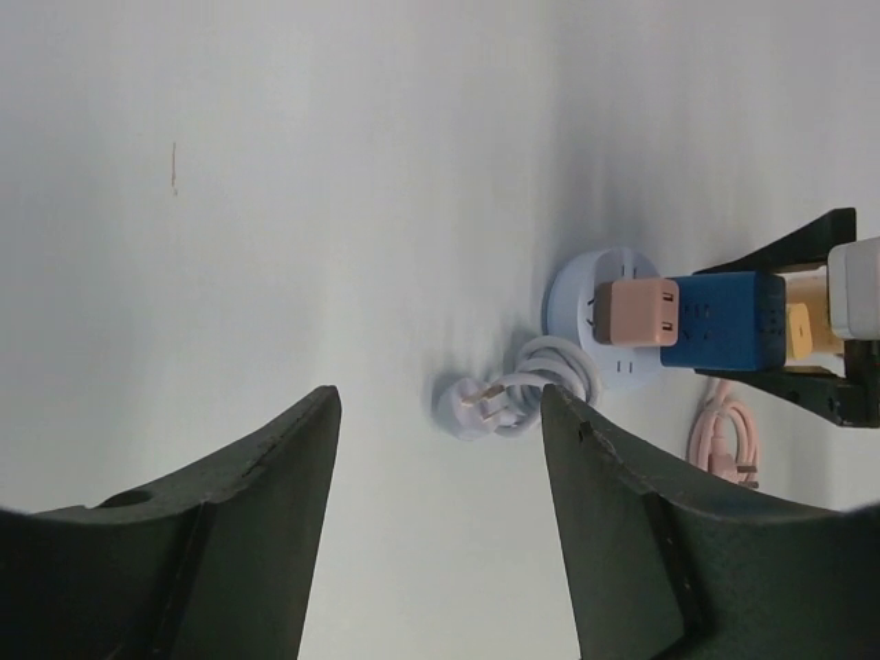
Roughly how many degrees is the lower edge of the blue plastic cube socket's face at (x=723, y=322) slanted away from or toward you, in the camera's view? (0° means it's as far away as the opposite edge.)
Away from me by 1 deg
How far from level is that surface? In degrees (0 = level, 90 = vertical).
80 deg
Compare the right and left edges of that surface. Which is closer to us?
The right edge
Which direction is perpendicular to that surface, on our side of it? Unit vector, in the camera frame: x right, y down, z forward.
[-0.76, 0.03, -0.65]
